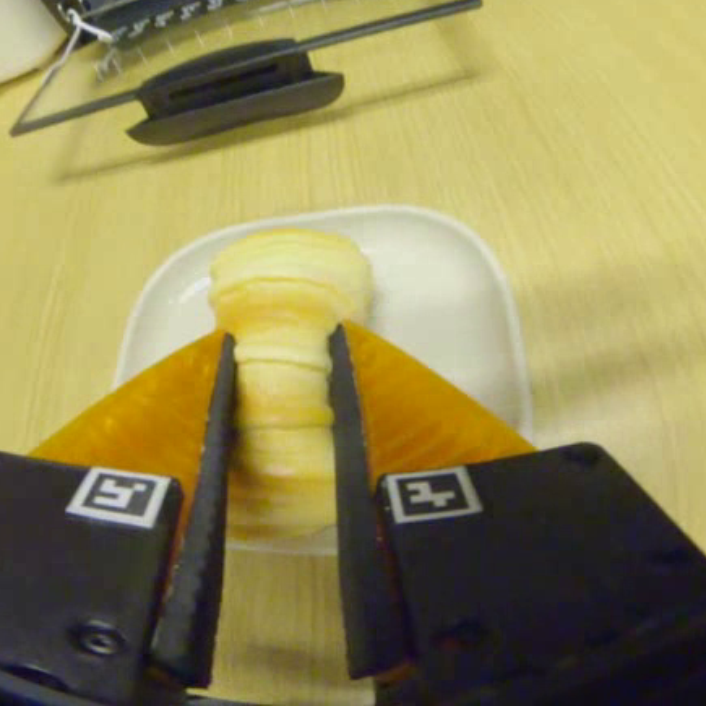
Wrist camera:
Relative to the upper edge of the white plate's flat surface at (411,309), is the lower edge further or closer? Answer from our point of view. closer
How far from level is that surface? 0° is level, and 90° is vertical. 2 degrees
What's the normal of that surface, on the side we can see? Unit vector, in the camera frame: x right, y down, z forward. [-0.20, -0.23, -0.95]
